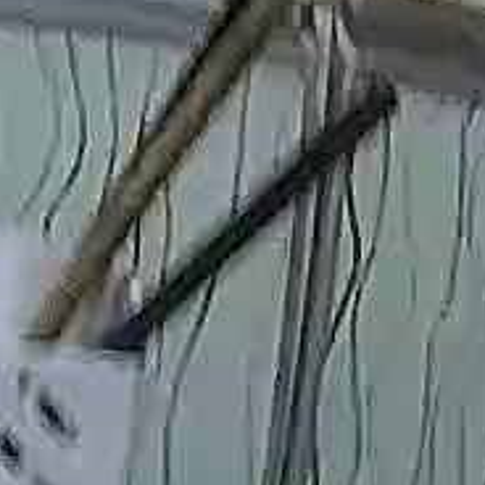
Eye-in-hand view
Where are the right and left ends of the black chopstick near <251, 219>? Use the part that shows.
<393, 87> and <109, 354>
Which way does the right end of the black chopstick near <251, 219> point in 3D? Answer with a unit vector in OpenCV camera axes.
[0.70, -0.68, -0.19]
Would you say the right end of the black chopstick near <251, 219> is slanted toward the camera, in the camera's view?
Yes.
